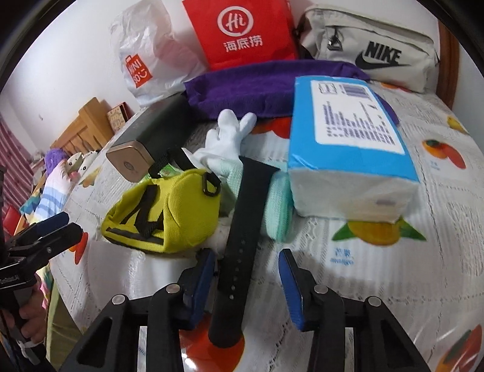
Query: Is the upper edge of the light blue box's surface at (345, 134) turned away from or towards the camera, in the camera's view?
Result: Away
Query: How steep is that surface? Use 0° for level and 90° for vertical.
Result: 3°
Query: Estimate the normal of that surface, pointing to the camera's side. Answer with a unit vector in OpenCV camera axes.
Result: (-0.27, -0.60, -0.75)
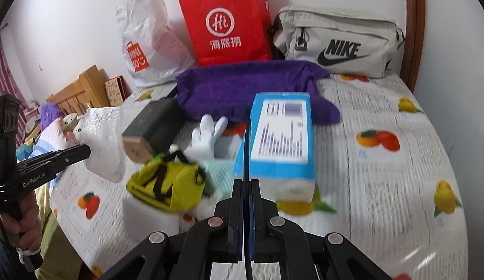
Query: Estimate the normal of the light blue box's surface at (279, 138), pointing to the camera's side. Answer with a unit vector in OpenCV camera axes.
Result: (-0.18, -0.68, -0.71)
